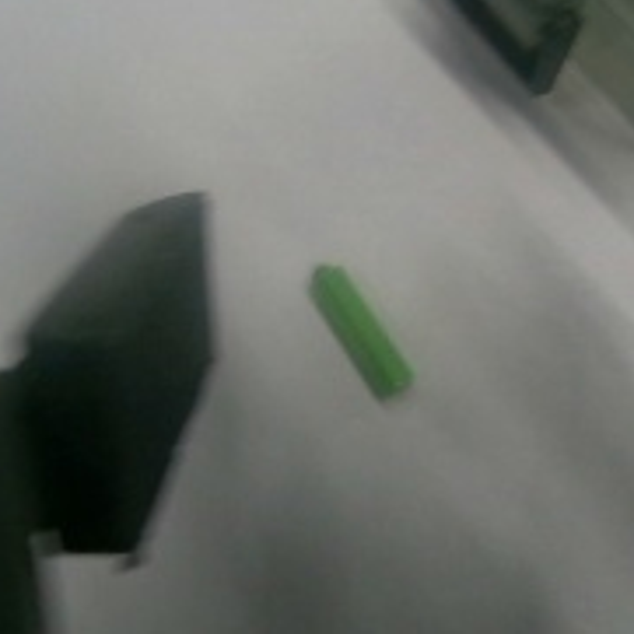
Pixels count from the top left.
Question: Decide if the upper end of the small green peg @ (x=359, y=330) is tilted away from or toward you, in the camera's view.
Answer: Away from me

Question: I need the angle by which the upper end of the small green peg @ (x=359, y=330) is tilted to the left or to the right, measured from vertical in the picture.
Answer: To the left by 33 deg

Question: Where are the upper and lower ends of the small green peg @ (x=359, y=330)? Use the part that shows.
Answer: (x=318, y=267) and (x=400, y=394)

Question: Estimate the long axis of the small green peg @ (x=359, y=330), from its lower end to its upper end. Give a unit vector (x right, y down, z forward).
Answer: x=-0.51, y=-0.81, z=0.28

